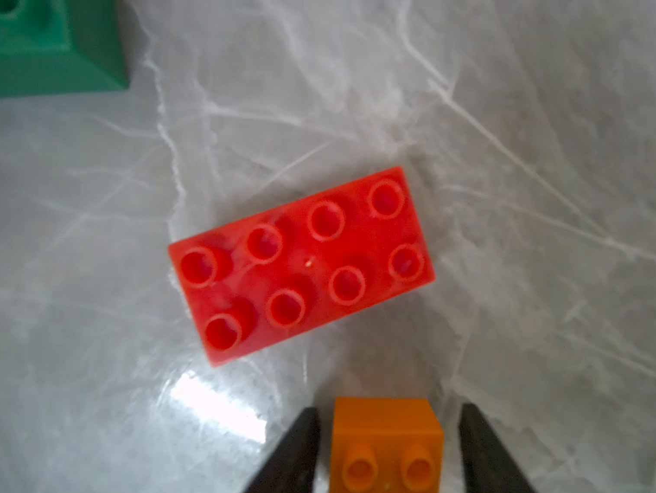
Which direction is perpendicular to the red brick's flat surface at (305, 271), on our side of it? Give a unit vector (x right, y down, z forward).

x=-0.05, y=0.00, z=-1.00

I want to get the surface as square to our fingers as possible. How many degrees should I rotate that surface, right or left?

Turn it 9 degrees left.

